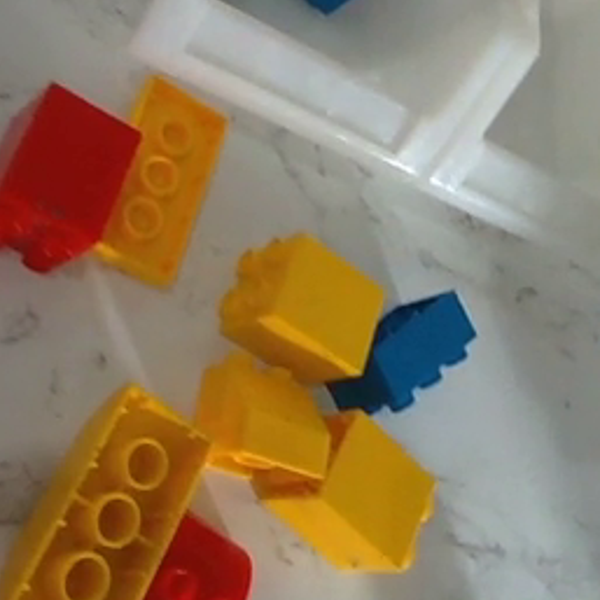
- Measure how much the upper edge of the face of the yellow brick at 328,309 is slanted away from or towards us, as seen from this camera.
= Away from us by 12°.
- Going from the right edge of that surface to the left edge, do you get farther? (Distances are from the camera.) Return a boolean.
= False
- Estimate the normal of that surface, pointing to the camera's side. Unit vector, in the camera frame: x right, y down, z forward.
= (0.57, -0.17, -0.80)
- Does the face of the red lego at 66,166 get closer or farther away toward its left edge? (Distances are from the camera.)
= Closer.
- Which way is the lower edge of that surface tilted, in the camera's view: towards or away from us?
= Towards us.
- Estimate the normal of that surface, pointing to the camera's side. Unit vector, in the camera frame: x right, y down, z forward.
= (0.57, -0.20, -0.80)
